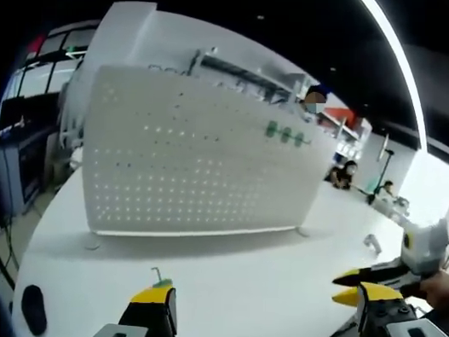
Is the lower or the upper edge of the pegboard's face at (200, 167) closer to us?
Upper

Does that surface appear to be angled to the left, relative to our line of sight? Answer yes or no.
No

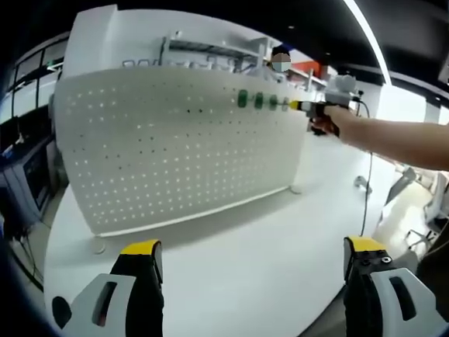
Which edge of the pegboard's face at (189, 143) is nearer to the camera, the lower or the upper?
Upper

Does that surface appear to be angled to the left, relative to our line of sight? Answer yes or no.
No

